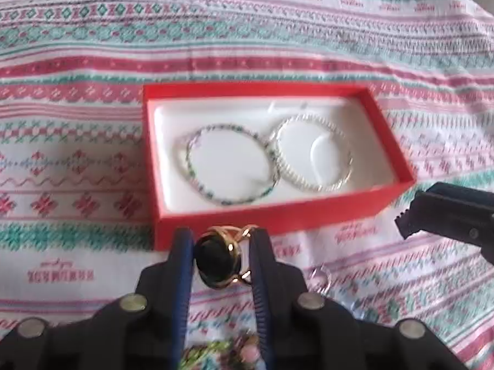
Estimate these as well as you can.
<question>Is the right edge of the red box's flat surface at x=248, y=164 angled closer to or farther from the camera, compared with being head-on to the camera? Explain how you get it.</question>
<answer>Normal (right, down, forward): [0.29, -0.40, -0.87]
Result: Farther</answer>
